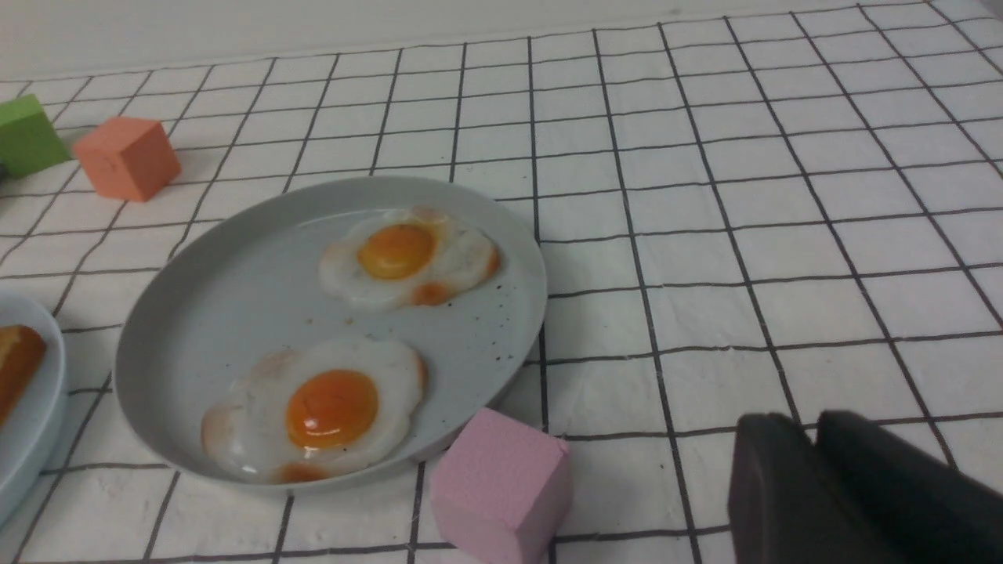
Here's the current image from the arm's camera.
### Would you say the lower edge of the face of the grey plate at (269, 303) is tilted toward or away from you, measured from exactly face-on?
toward me

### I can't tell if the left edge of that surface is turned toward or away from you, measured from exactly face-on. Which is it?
away from me

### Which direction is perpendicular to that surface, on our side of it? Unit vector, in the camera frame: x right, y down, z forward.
x=-0.10, y=-0.76, z=-0.64

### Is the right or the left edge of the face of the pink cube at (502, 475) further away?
the left edge

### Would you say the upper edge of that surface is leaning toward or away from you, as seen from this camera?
away from me

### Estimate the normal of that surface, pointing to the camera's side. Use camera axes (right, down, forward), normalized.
x=-0.13, y=-0.72, z=-0.68

